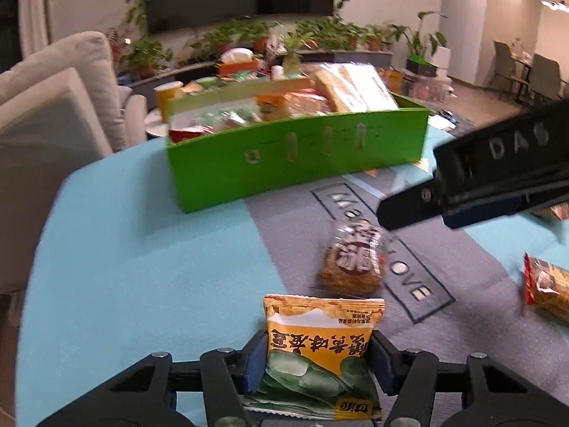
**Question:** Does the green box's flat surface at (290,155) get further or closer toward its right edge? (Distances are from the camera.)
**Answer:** further

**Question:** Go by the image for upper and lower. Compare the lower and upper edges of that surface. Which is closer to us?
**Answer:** the upper edge

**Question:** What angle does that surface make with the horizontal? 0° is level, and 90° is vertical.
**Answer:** 89 degrees

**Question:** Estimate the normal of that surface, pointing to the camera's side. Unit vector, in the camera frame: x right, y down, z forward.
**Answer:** (0.33, 0.53, -0.78)

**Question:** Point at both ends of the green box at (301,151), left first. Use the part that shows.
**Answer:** (173,182) and (433,134)

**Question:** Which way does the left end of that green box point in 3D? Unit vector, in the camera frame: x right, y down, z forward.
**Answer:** (-0.94, 0.25, -0.24)

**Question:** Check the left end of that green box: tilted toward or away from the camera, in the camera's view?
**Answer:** toward the camera

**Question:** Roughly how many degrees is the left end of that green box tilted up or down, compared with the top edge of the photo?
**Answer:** 10 degrees down

